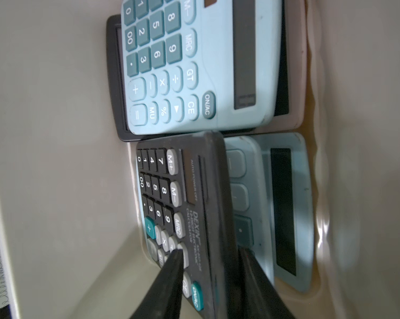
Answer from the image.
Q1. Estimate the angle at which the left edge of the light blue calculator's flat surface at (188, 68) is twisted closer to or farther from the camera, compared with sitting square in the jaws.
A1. farther from the camera by 31°

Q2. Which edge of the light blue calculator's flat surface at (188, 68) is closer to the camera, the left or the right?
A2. the right edge

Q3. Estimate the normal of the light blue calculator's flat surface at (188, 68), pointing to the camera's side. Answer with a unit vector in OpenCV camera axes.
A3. x=-0.56, y=0.10, z=-0.82

